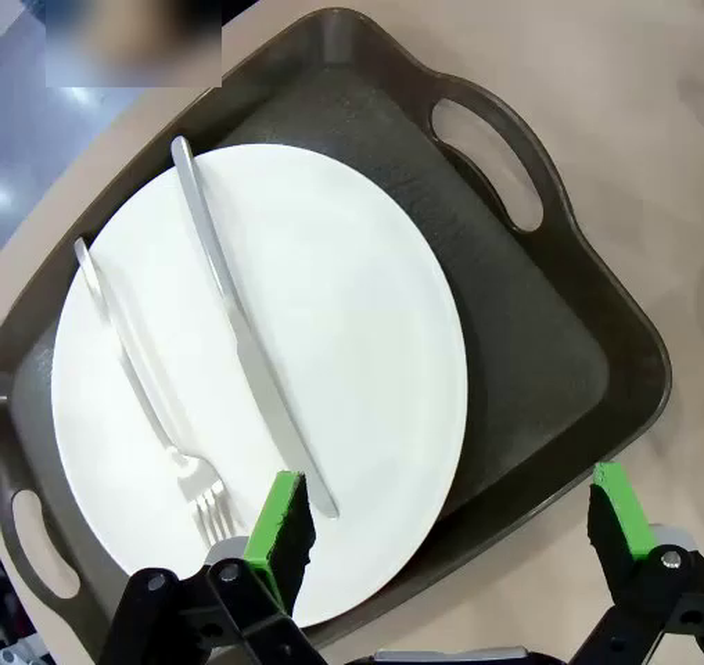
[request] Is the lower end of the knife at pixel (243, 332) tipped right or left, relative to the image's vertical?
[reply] right
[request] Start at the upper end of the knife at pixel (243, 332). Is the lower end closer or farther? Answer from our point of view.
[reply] closer
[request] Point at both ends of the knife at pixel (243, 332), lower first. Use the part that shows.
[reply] (328, 520) and (176, 137)
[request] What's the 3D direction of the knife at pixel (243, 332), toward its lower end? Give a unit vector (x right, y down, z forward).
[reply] (0.41, 0.90, -0.15)
